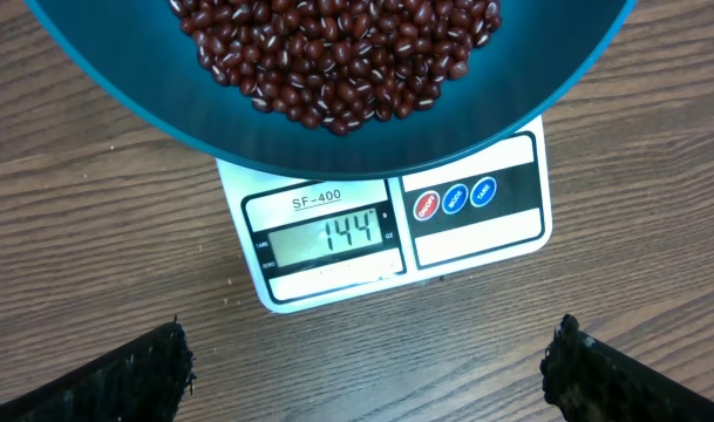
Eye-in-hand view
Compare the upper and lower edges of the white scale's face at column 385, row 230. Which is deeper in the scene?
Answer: Lower.
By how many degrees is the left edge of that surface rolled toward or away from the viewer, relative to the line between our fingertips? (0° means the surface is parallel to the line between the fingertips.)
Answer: Toward by 6 deg.
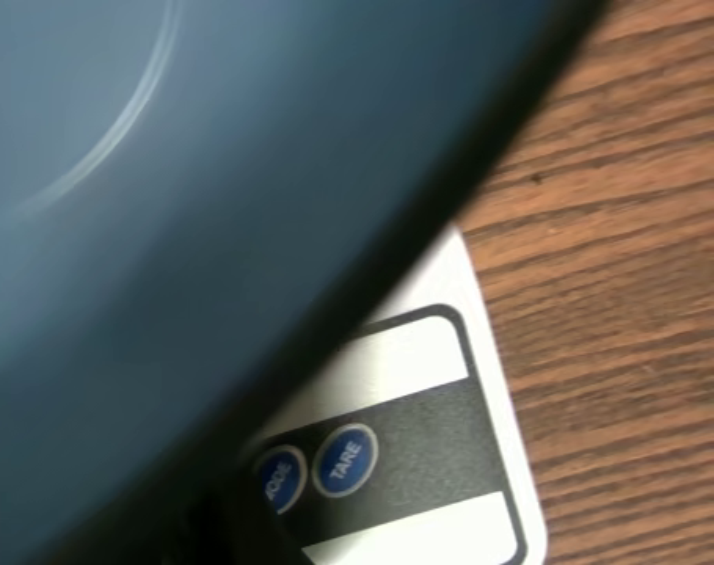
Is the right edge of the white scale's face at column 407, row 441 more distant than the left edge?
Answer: Yes.
